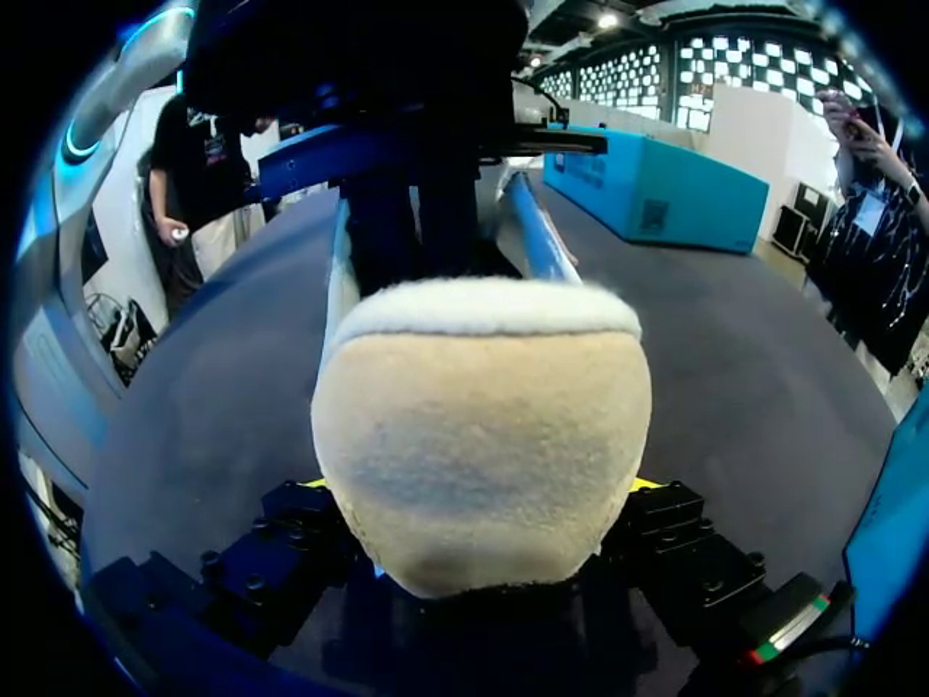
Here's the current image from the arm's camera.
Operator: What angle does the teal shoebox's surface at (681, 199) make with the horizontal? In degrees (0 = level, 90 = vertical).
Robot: 90 degrees.
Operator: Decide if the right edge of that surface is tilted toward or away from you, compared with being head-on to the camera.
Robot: Away.
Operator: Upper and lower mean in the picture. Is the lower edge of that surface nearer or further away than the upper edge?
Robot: Further away.
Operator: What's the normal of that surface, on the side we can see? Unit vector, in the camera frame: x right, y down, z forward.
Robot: x=0.09, y=0.67, z=-0.74
